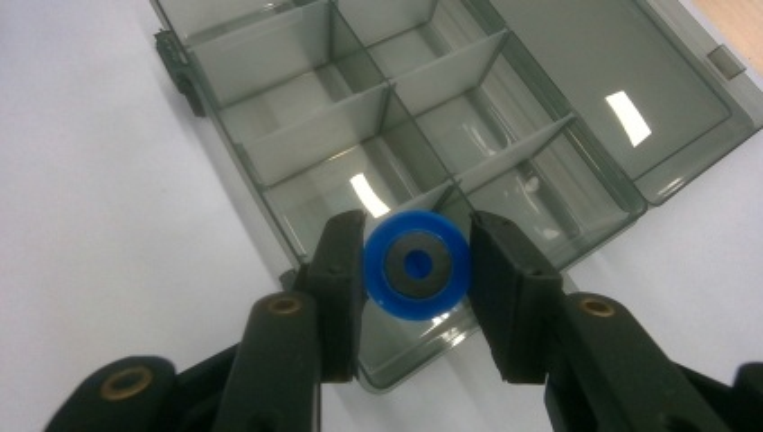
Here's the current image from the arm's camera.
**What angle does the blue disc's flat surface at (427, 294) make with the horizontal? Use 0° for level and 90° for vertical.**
16°.

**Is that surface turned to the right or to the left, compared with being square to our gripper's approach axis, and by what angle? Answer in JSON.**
{"direction": "left", "degrees": 5}

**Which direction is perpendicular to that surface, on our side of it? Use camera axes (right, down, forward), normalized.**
(-0.07, -0.08, -0.99)

